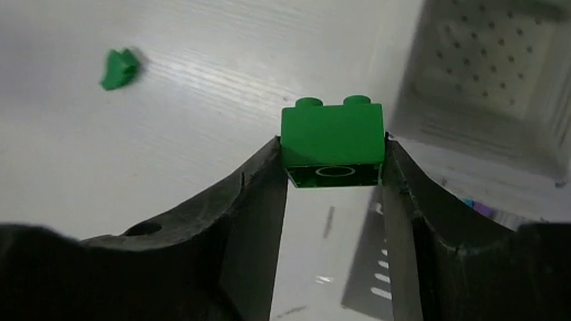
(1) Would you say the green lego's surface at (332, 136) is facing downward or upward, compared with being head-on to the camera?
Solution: up
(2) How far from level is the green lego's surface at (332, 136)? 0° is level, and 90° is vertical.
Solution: 34 degrees
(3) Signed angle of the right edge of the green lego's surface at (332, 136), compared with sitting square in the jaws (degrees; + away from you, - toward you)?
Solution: -4
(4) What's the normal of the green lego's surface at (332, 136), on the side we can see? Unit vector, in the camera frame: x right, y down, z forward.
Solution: [-0.22, -0.23, -0.95]
